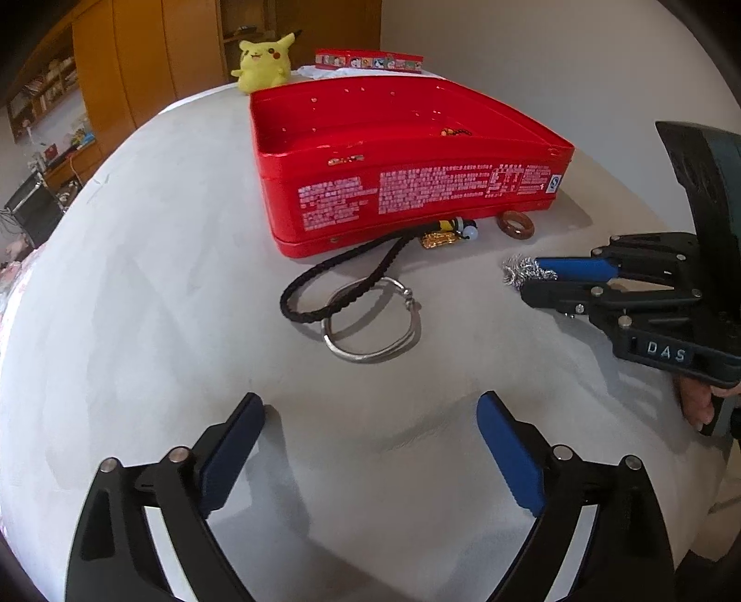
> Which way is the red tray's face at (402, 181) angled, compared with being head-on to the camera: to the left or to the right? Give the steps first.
Normal (right, down, forward): x=0.37, y=0.74, z=-0.56
Result: right
